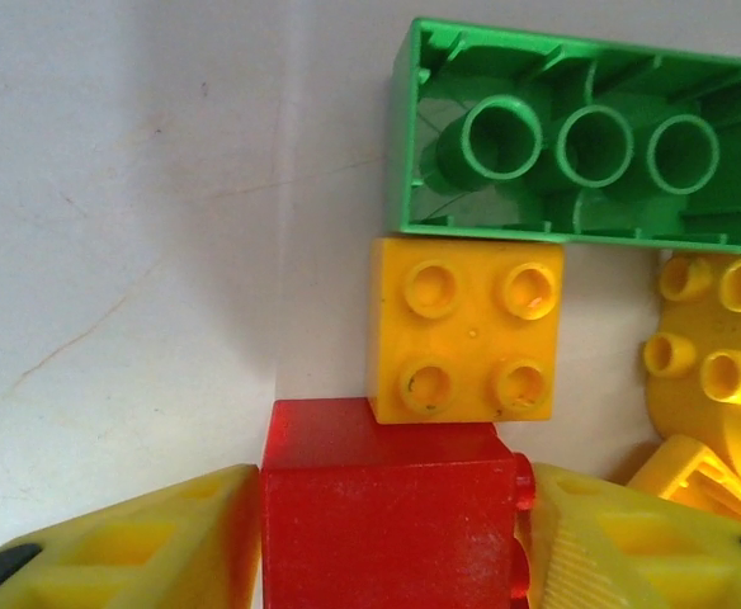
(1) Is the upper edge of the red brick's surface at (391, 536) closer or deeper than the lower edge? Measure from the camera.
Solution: Closer.
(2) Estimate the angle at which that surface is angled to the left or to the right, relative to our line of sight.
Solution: Right by 9 degrees.
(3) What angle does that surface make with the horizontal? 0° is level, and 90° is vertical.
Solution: 3 degrees.
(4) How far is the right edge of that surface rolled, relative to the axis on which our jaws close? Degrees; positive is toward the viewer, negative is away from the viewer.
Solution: -8
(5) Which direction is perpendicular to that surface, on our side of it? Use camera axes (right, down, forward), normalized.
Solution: [0.10, 0.08, -0.99]
